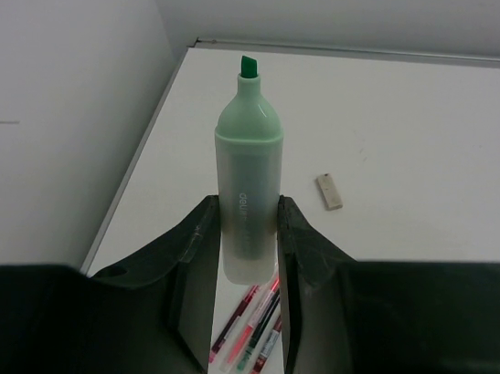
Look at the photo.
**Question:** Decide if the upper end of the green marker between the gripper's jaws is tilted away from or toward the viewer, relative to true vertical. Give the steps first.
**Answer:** Ends: upper column 248, row 57; lower column 250, row 284
Axis, lower to upper (right, down, forward): [-0.01, -0.82, -0.57]
Up: [-0.11, -0.51, -0.85]
Result: Away from the viewer

